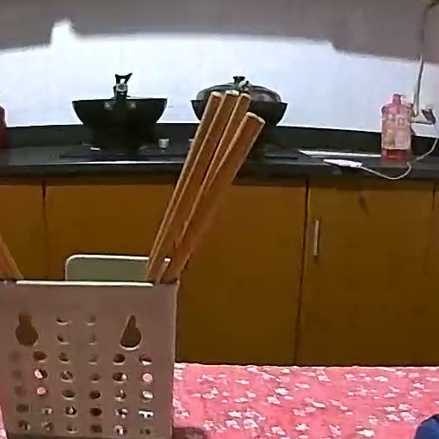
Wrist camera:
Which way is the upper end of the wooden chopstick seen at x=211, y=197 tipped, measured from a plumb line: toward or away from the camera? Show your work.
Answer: Ends: upper x=255, y=111; lower x=167, y=284
Axis, lower to upper (right, down, forward): (0.42, -0.79, -0.45)
Up: (0.04, -0.98, -0.17)
Result: Toward the camera
